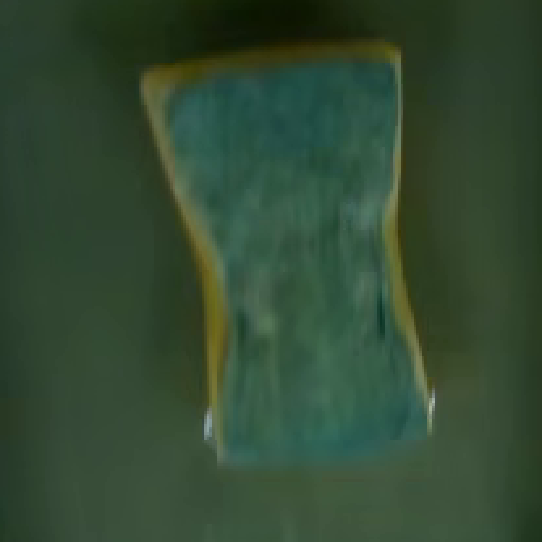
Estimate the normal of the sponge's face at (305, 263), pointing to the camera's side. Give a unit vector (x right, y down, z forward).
(0.03, 0.27, -0.96)
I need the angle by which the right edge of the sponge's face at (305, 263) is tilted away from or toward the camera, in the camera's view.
4° away.
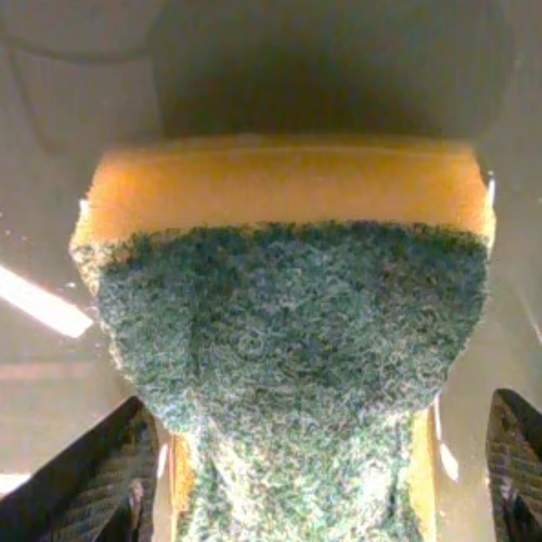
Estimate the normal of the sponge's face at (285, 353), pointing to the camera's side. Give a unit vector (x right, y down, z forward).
(-0.05, 0.55, -0.84)
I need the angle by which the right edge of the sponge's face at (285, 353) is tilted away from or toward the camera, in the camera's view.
2° toward.
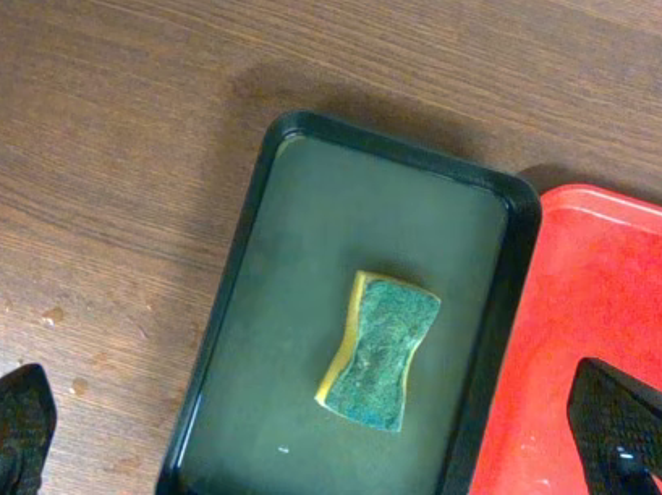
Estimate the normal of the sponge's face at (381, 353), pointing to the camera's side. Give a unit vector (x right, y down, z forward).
(0.11, 0.01, -0.99)
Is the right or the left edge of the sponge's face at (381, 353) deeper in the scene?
Right.
